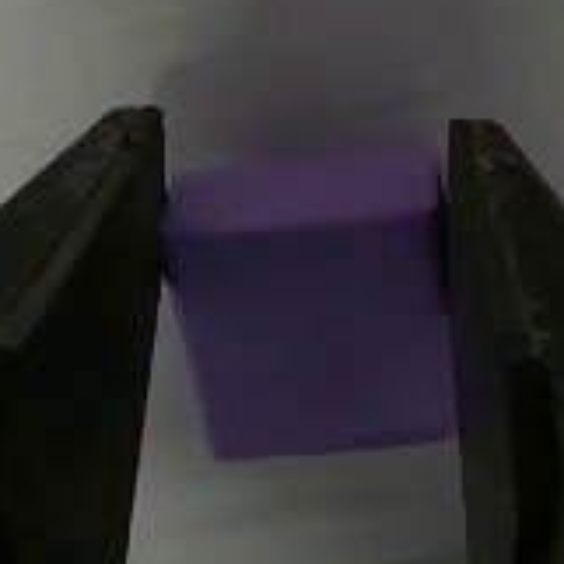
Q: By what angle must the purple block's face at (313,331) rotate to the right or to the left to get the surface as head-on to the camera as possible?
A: 0°
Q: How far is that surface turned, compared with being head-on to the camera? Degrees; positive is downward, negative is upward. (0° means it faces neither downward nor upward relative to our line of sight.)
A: 38
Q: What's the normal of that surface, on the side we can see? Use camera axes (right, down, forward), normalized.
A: (-0.02, 0.59, -0.81)
